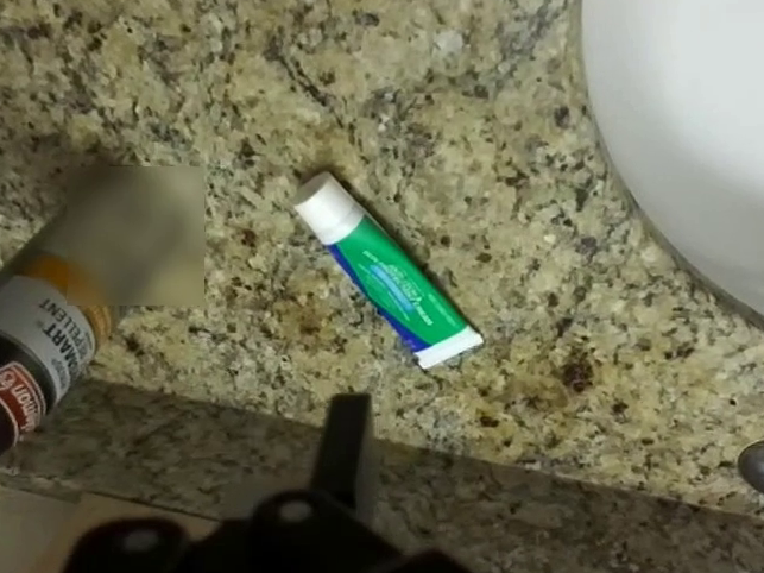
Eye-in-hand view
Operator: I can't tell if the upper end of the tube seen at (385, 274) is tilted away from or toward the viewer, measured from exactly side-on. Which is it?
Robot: toward
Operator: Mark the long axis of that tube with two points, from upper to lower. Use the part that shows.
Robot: (306, 184) and (461, 361)
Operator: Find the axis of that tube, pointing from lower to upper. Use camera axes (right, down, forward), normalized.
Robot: x=-0.59, y=-0.67, z=-0.45
